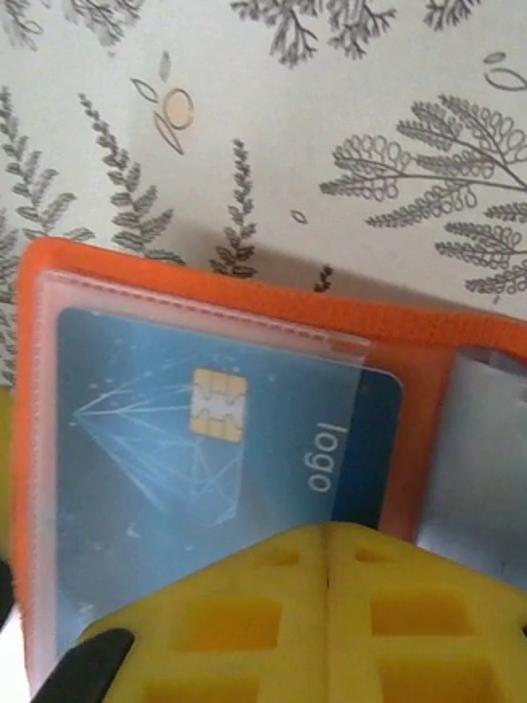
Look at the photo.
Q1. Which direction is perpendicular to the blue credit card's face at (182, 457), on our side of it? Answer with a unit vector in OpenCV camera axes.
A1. (-0.37, 0.26, -0.89)

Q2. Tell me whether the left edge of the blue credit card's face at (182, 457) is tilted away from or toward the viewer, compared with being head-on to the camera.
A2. Away.

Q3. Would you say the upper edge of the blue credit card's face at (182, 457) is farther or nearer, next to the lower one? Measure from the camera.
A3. Nearer.

